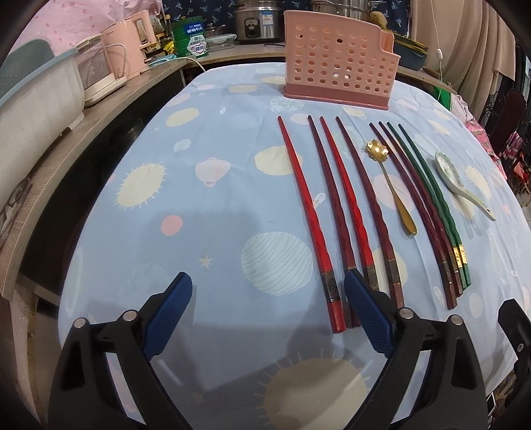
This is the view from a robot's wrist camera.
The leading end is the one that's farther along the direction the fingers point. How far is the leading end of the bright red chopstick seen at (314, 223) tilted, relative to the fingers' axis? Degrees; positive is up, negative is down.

39

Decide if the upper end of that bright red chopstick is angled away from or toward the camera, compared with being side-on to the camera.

Away from the camera.

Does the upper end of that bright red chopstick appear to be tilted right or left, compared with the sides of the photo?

Left.

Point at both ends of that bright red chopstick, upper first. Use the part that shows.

(278, 116) and (340, 333)

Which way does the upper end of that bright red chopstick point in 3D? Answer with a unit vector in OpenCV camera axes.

[-0.11, -0.81, 0.57]

